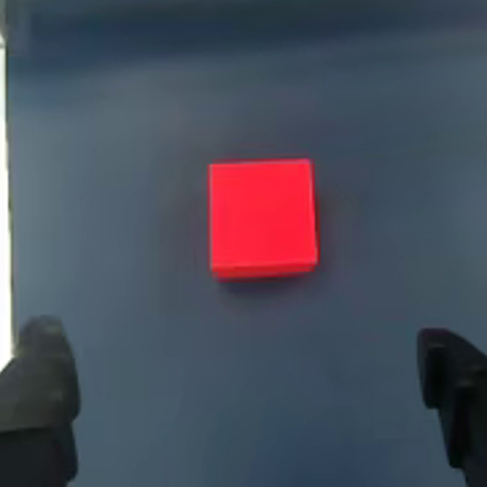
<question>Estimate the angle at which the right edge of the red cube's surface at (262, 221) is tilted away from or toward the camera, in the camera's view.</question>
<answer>away by 1°</answer>
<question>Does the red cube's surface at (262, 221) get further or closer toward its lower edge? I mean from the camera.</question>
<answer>closer</answer>
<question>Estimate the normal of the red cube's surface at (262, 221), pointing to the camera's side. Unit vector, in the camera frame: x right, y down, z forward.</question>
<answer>[0.00, -0.14, -0.99]</answer>
